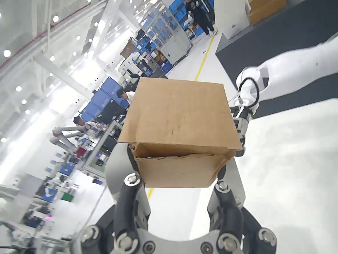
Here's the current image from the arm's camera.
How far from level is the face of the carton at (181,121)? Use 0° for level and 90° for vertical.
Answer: 46°
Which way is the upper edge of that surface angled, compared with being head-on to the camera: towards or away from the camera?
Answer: away from the camera
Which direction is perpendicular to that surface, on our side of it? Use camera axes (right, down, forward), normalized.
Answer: (0.00, -0.67, -0.75)
